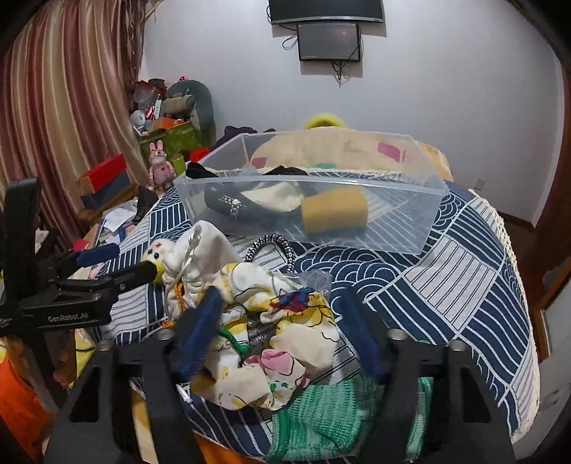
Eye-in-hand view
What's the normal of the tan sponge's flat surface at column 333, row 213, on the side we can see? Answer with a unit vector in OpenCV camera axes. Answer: x=-0.28, y=0.68, z=-0.68
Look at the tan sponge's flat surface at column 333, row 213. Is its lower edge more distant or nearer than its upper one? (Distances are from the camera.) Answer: more distant
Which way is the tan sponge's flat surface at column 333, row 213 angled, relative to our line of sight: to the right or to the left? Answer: to the left
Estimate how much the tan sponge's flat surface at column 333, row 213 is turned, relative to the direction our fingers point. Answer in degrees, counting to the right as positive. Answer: -20
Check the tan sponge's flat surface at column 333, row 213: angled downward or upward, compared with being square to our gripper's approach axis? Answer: downward
